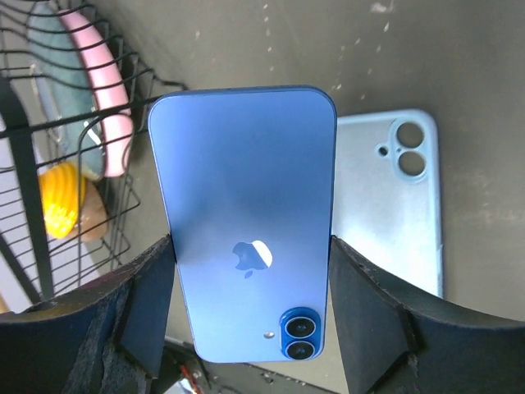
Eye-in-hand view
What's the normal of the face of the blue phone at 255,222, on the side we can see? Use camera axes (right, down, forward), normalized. x=0.00, y=0.43, z=-0.90
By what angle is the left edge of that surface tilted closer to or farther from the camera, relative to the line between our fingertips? Farther from the camera by 1 degree.
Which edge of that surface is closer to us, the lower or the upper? The upper edge.
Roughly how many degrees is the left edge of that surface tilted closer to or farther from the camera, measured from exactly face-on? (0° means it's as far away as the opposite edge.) Farther from the camera by 1 degree.
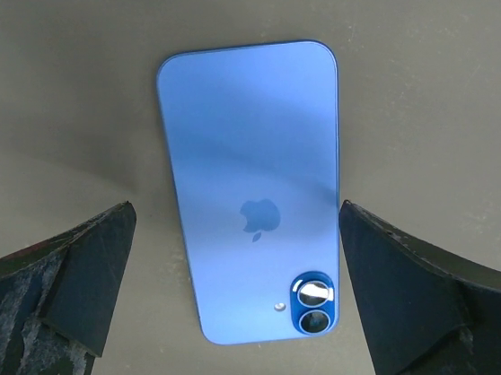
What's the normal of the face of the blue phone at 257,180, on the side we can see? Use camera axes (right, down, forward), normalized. x=0.04, y=0.41, z=-0.91
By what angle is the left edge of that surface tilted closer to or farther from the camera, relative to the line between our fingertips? Closer to the camera by 1 degree.
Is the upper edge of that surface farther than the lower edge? No.
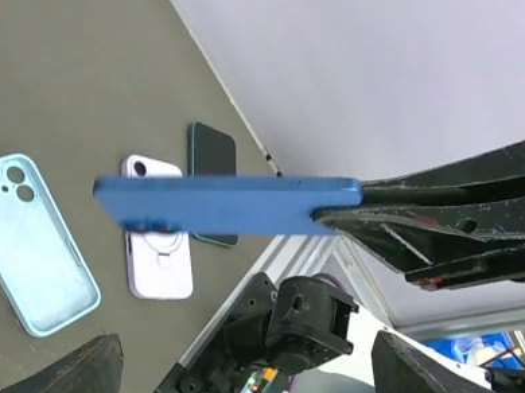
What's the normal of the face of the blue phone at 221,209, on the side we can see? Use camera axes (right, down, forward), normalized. x=-0.02, y=0.83, z=-0.56
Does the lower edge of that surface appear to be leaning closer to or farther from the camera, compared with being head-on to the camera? Farther from the camera.
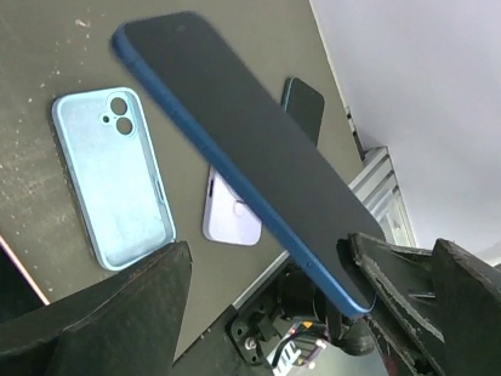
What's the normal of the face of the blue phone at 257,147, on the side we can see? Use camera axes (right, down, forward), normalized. x=0.67, y=-0.50, z=-0.54
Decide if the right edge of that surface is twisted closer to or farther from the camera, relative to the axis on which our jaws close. Farther from the camera.
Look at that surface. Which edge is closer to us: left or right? The left edge.
